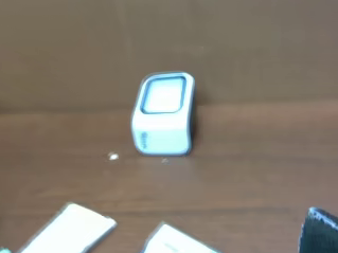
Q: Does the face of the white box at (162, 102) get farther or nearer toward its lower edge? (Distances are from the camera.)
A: Nearer.
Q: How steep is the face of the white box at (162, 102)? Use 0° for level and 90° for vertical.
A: 19 deg.
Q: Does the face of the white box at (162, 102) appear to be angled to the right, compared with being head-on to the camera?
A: No.
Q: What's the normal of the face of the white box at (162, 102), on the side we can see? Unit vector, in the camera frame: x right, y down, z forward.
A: (-0.28, -0.62, -0.74)
